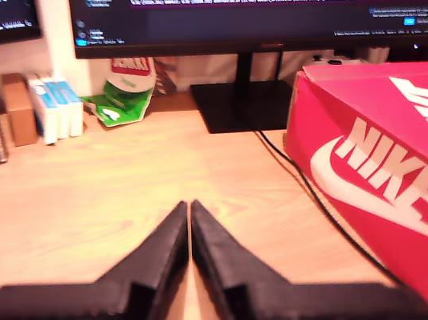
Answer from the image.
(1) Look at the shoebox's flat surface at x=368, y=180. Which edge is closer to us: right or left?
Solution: Right.
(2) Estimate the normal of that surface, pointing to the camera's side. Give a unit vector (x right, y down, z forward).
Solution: [-0.95, 0.06, -0.31]
